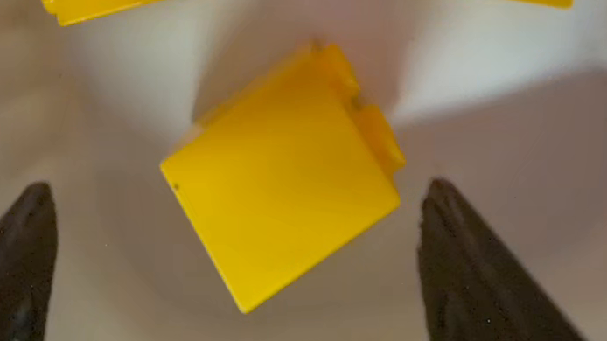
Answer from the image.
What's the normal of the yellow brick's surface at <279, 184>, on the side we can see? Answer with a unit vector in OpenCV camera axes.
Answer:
[-0.01, 0.29, -0.96]
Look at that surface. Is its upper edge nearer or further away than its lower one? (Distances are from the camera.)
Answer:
Nearer
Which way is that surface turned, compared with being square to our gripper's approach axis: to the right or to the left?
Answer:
Left
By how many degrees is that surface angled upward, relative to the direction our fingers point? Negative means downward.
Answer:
34
